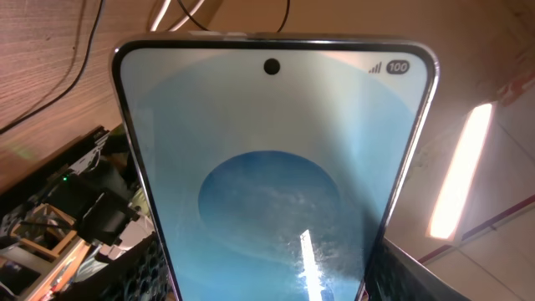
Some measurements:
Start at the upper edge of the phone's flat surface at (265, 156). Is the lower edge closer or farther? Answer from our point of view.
Farther.
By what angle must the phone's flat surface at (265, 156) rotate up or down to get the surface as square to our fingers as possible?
Turn it 2° up.
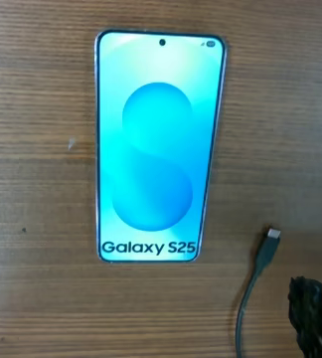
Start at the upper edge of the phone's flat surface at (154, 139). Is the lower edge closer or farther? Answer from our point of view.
Farther.
